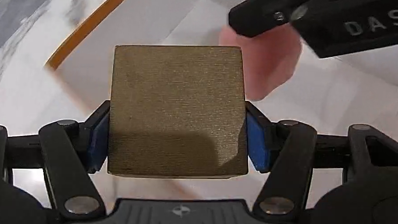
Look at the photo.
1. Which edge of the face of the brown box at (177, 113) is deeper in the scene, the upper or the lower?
Upper.
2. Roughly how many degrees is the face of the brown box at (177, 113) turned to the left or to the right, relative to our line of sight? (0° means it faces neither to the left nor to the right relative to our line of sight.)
0 degrees.
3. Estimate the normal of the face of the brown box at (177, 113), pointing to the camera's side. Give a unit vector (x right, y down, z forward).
[0.06, -0.25, -0.96]
